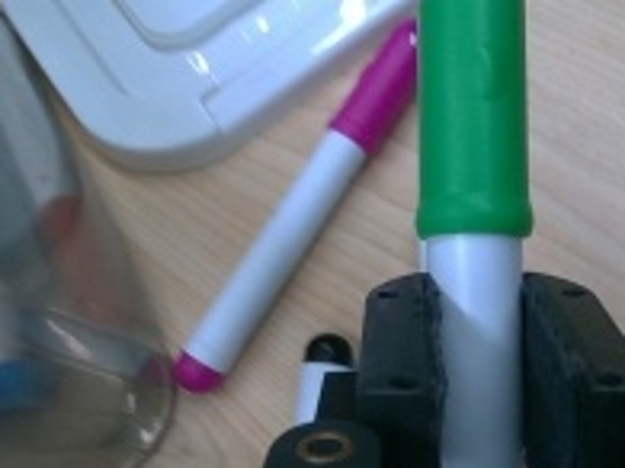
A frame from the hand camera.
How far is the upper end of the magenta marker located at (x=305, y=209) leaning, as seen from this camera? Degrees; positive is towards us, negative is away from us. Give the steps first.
Ends: upper (x=424, y=29); lower (x=187, y=389)
Axis, lower to upper (right, down, forward): (0.54, -0.83, 0.09)
Result: -7
